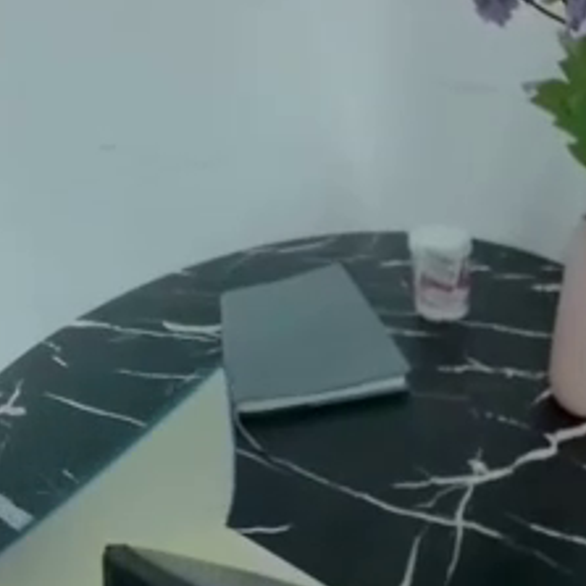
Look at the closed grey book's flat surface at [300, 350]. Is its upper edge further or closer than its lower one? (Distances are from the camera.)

Further

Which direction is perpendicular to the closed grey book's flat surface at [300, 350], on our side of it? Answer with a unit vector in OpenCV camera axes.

x=-0.17, y=-0.87, z=-0.46

